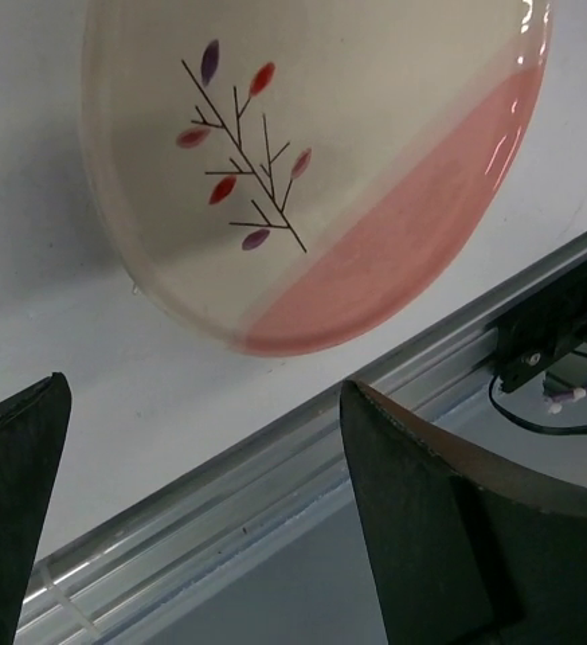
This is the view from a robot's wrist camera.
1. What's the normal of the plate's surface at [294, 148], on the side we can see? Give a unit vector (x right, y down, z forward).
(0.56, 0.42, -0.71)
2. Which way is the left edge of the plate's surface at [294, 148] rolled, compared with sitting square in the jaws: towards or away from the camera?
Towards the camera.
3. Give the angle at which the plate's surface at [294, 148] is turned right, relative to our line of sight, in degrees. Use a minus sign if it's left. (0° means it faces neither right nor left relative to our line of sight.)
35
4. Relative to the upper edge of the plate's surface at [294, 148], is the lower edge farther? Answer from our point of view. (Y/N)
Y
